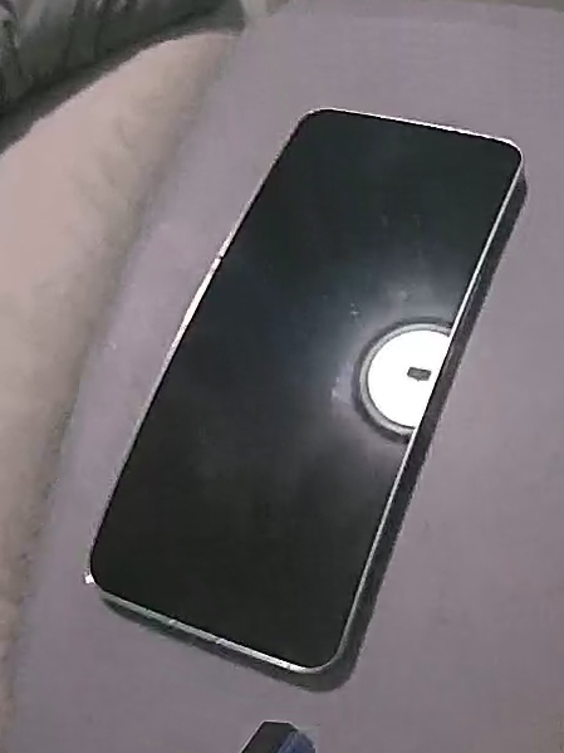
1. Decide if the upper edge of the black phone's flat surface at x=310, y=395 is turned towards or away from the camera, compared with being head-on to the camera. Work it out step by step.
Normal (right, down, forward): [-0.24, -0.42, -0.87]
Result: away
